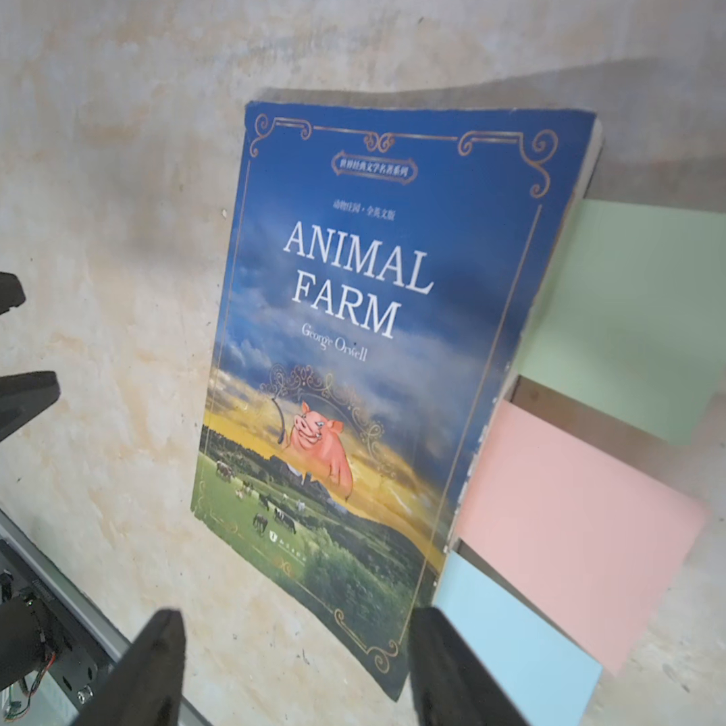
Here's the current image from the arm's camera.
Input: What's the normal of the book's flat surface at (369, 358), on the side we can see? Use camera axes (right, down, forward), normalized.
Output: [-0.52, 0.15, -0.84]
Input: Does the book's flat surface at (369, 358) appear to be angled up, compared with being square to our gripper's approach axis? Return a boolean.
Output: true
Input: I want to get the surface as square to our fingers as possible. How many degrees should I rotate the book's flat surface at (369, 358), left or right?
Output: turn it 40 degrees right
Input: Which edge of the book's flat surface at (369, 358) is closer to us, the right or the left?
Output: right
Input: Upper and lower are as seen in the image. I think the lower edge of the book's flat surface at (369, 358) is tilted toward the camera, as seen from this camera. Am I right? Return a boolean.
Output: false
